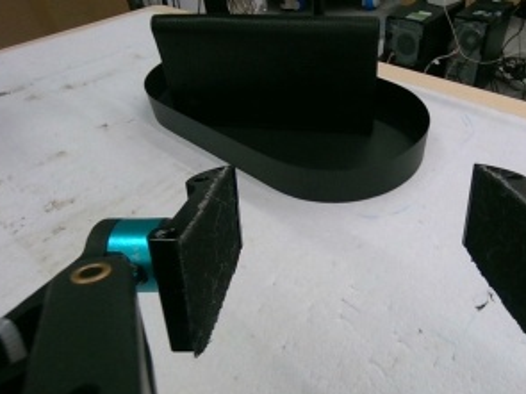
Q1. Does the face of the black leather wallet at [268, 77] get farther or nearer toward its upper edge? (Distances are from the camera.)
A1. Nearer

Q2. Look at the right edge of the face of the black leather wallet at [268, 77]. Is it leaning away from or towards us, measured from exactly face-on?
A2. Towards

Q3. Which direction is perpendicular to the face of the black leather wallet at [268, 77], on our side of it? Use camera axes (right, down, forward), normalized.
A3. (-0.27, 0.61, -0.74)

